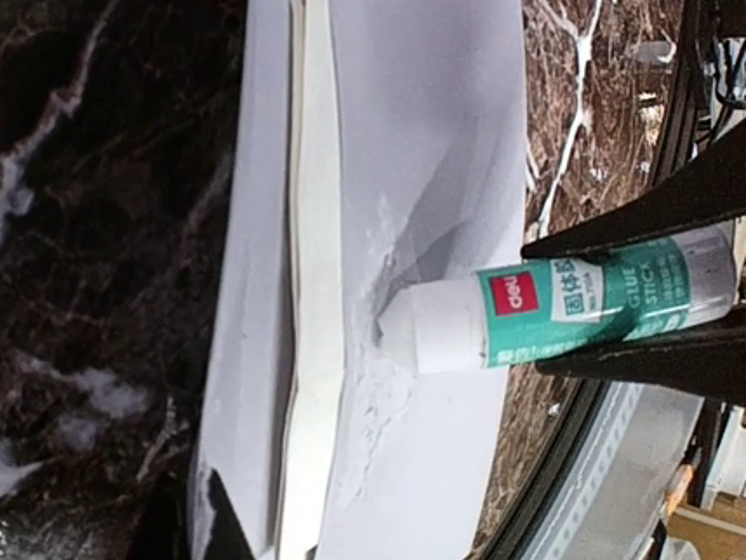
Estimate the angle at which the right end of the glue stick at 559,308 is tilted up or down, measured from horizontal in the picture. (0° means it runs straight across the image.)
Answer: Up by 11°
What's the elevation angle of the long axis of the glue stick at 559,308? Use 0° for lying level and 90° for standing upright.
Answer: 48°
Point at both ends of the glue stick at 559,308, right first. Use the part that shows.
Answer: 736,266 and 380,338
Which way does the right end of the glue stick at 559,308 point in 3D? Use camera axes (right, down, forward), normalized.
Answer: x=0.99, y=-0.13, z=-0.04
